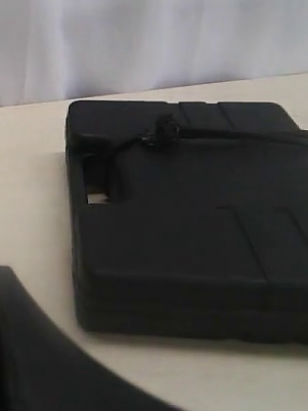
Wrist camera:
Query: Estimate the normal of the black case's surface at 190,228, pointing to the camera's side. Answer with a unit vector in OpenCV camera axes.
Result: (0.14, -0.81, -0.56)
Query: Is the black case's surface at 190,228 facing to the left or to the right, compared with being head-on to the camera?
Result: right
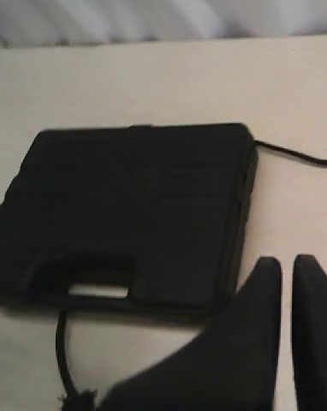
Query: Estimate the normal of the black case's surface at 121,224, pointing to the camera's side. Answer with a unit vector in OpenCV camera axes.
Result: (-0.41, -0.50, -0.76)
